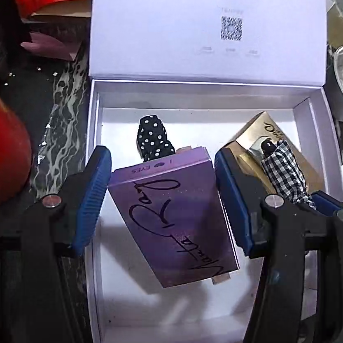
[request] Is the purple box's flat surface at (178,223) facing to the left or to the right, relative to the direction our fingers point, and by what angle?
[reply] 0°
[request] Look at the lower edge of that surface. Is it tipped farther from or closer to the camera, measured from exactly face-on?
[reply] Farther
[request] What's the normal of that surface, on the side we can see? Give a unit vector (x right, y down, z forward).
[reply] (0.06, 0.47, -0.88)
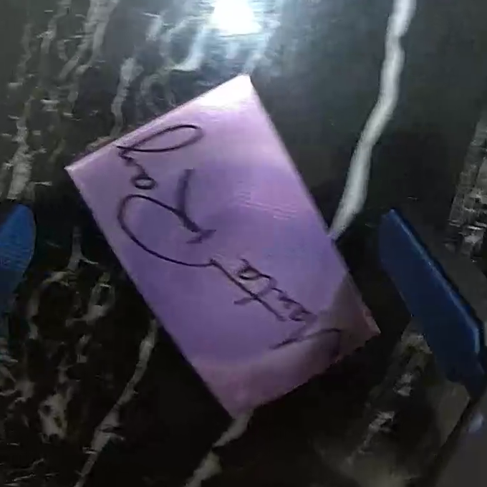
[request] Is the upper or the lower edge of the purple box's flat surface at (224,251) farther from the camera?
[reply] Lower
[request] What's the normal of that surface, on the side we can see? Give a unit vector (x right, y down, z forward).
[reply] (0.21, 0.27, -0.94)
